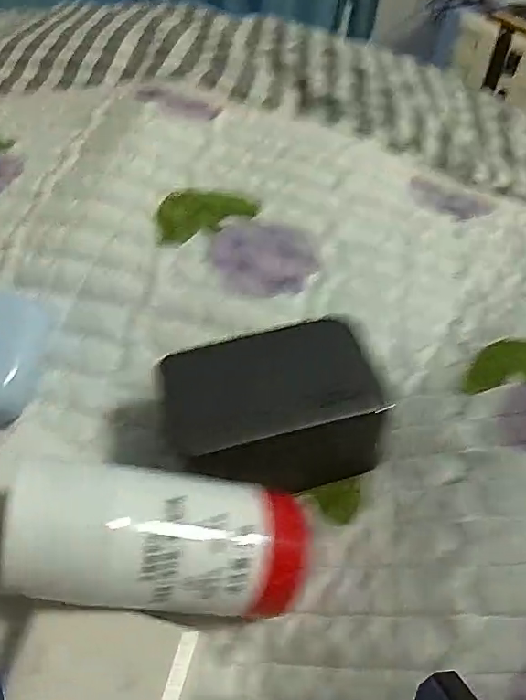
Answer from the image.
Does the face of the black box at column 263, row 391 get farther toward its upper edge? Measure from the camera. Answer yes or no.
Yes.
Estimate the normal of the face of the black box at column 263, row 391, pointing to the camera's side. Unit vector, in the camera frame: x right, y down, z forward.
(-0.01, -0.63, -0.77)
